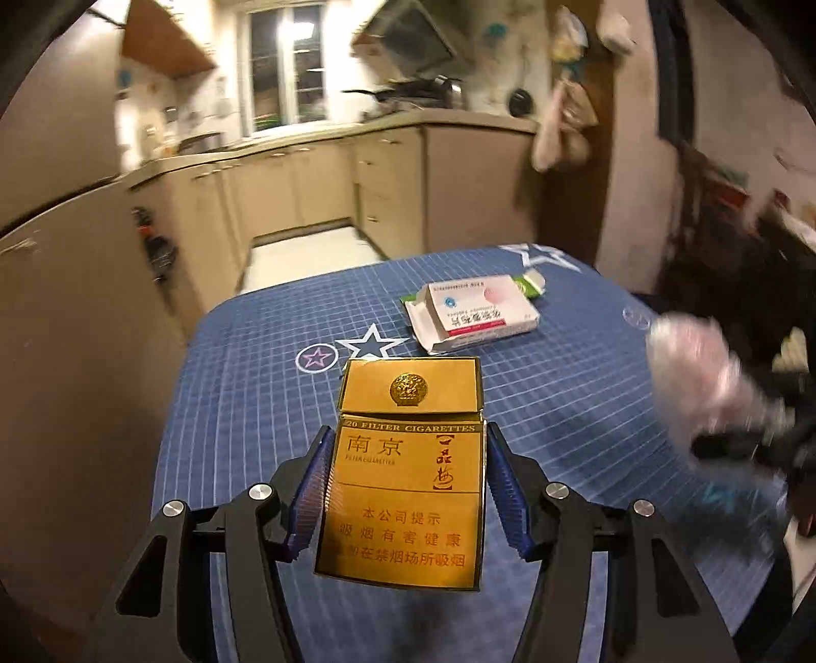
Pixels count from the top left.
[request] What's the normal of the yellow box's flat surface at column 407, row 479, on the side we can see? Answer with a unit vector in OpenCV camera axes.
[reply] (-0.12, -0.59, -0.80)
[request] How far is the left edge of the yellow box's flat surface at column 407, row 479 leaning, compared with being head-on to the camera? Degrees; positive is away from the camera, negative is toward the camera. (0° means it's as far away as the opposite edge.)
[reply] 7
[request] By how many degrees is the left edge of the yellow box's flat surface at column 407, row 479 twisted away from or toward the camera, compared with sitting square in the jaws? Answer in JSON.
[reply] {"direction": "away", "degrees": 8}
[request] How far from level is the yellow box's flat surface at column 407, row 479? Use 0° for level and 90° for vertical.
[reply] 19 degrees.
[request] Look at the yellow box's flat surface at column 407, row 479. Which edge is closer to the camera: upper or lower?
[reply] The lower edge.
